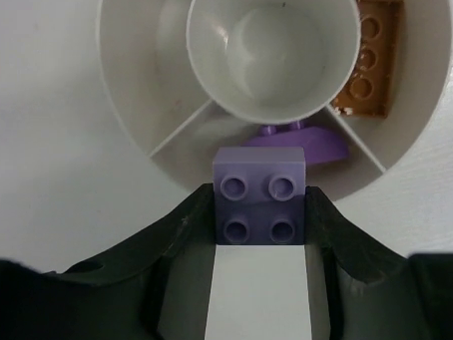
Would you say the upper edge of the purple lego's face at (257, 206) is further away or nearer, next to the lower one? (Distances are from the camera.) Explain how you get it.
Normal (right, down, forward): [-0.15, 0.21, -0.97]
Result: nearer
